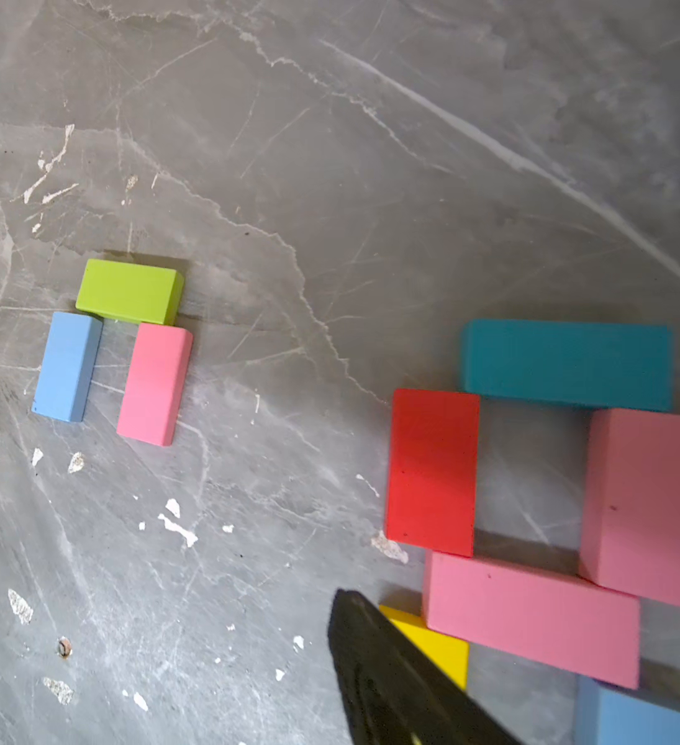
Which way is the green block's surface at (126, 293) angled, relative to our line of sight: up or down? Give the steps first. Normal (right, down, forward): [0.03, -0.14, -0.99]
Result: Up
